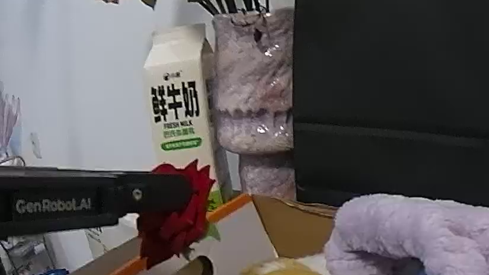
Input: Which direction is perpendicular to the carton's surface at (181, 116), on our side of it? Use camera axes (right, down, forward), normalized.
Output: (-0.16, 0.22, -0.96)
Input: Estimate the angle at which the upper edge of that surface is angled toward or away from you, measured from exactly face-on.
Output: 10° toward
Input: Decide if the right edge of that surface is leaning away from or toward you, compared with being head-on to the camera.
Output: toward
